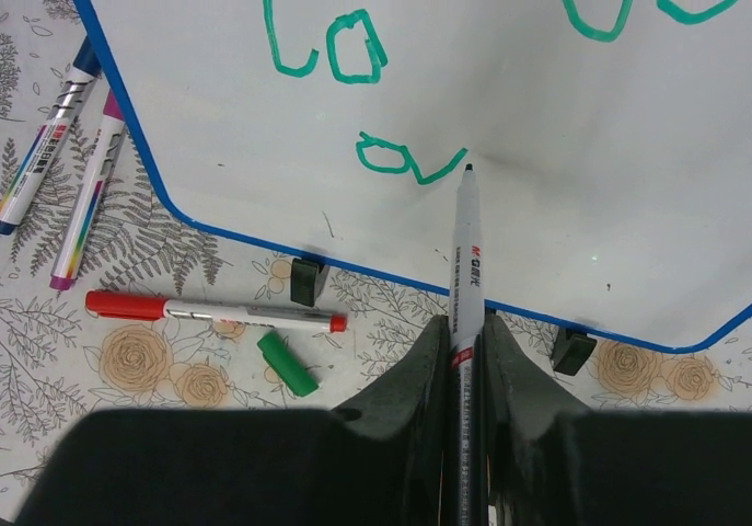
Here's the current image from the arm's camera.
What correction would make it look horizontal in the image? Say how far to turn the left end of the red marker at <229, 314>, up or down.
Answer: Turn it down by 5 degrees.
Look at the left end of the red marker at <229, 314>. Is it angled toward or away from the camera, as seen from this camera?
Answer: Away from the camera.
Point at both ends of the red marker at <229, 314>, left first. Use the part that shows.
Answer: <85, 302> and <346, 323>
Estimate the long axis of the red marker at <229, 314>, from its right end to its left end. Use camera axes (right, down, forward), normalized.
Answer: (-0.99, -0.09, 0.14)
